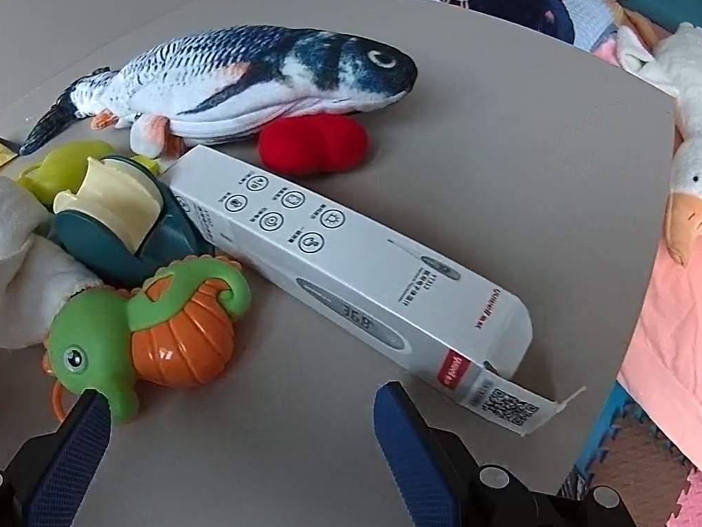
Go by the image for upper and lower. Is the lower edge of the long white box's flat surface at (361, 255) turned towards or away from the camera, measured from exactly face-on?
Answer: Towards
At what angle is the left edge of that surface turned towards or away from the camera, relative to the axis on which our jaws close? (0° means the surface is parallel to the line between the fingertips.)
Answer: 15° away
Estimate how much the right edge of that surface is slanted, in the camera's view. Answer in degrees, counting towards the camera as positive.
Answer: 1
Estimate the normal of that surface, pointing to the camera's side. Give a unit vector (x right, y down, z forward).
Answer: [-0.04, -0.57, -0.82]
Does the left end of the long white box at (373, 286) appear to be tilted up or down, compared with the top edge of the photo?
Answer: Up
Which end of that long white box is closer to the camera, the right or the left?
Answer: Right
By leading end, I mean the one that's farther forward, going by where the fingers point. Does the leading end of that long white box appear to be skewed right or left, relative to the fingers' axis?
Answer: Left
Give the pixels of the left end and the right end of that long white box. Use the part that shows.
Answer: (171, 164) and (564, 419)
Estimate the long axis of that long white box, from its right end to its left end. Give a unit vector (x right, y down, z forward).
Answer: [-0.81, -0.50, 0.32]
